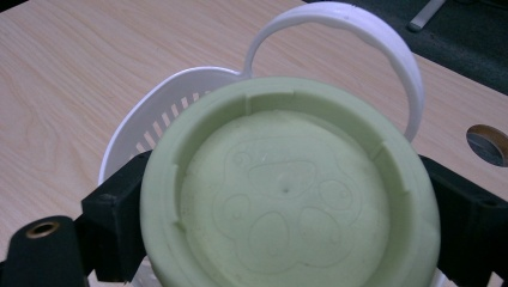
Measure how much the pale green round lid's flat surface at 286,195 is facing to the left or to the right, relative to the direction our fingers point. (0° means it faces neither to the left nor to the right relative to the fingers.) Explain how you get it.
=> Normal (right, down, forward): (0.02, -0.46, -0.89)
Fingers: (-0.01, -0.31, 0.95)
Result: 1 degree right
